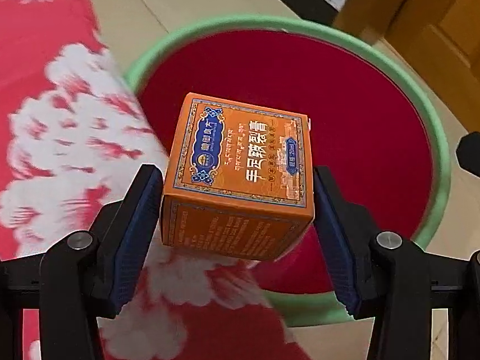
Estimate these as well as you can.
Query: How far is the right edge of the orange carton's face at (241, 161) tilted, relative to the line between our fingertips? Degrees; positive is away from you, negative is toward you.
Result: 9
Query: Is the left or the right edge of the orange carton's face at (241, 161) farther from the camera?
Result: The right edge.
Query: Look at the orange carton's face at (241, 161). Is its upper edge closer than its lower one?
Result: No.
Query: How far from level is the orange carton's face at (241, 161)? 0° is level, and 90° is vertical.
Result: 4 deg.
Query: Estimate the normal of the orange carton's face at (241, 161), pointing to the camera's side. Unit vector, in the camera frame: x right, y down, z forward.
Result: x=0.18, y=-0.46, z=-0.87
